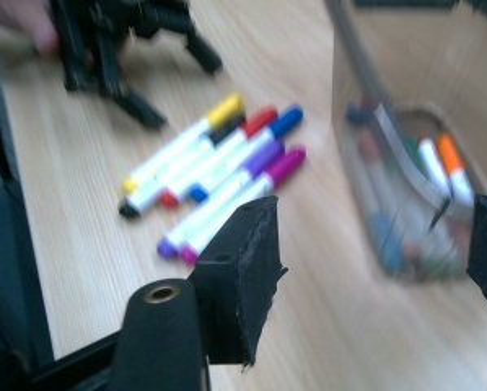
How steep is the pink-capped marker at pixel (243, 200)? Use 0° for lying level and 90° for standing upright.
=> 0 degrees
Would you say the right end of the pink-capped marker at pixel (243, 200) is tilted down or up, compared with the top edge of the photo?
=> up
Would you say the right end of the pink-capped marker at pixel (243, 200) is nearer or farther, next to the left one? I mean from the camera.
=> farther
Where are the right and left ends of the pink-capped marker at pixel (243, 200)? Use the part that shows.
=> (305, 150) and (176, 254)
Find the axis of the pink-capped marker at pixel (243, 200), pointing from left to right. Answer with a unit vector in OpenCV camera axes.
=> (0.72, -0.60, 0.35)
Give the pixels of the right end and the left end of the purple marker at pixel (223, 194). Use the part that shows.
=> (281, 141) and (159, 253)
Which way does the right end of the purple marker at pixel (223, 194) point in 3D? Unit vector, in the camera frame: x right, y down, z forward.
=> (0.66, -0.65, 0.39)
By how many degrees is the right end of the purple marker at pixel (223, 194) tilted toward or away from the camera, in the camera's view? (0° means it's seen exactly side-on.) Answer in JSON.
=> {"direction": "away", "degrees": 22}
